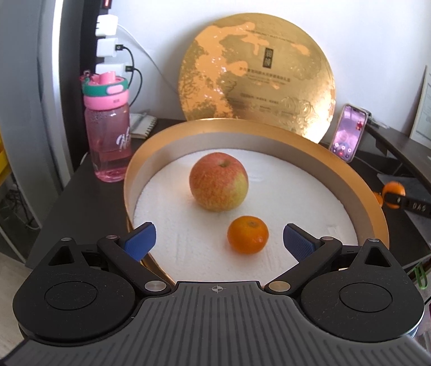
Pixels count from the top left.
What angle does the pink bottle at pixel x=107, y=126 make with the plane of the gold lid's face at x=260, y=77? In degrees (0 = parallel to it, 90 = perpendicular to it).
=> 21°.
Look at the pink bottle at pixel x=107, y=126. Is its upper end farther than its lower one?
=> No.
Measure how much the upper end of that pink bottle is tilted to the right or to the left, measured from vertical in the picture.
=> Left by 6°.
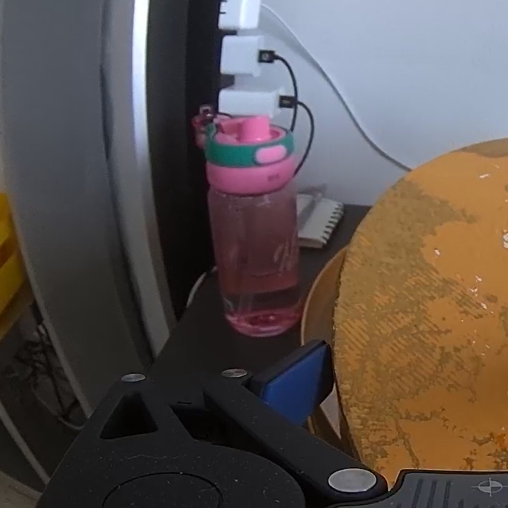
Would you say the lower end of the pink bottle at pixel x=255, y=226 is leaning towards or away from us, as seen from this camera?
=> Away.
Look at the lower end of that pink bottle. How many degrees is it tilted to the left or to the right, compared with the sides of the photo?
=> Right by 3°.
